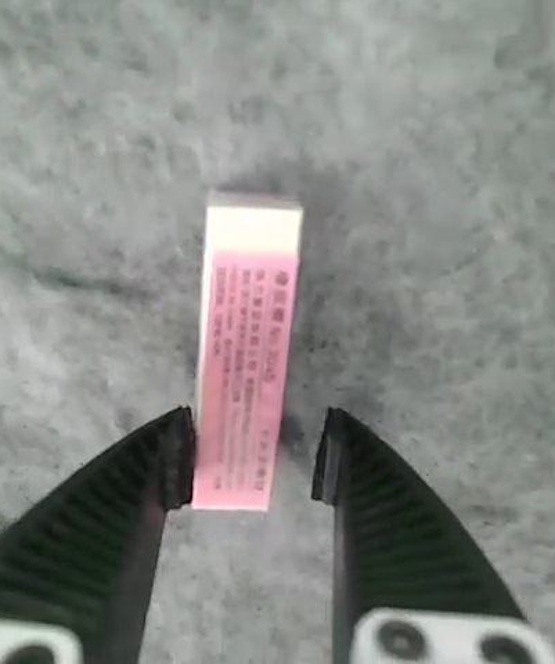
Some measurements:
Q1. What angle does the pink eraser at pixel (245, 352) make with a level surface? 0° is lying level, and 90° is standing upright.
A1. 4 deg

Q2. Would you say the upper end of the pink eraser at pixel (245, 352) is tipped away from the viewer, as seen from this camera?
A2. No

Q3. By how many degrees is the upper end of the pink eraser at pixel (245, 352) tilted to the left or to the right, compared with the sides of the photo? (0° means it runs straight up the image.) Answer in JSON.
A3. {"direction": "right", "degrees": 6}

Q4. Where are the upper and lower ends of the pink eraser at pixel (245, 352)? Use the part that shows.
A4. (260, 195) and (229, 512)

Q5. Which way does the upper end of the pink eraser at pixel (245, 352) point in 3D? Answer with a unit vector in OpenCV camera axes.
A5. (0.11, -0.93, -0.34)

